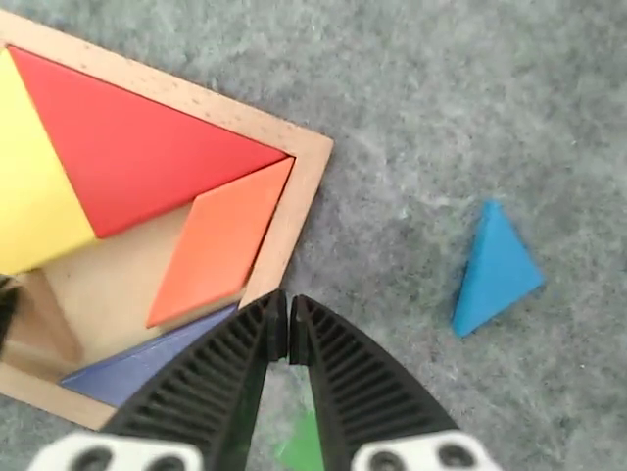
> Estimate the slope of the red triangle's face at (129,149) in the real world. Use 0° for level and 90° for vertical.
0 degrees
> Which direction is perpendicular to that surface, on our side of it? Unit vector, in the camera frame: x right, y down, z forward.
x=-0.02, y=0.05, z=-1.00
